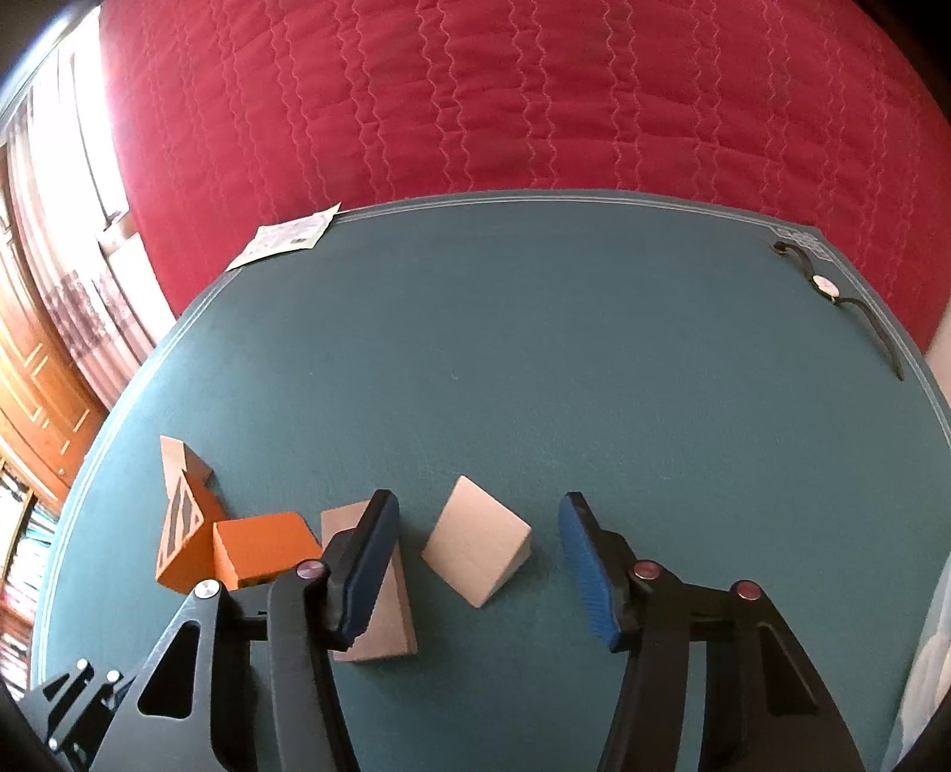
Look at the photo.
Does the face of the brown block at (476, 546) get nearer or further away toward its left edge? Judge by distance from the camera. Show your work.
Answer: Normal (right, down, forward): (-0.54, -0.10, -0.84)
Result: further away
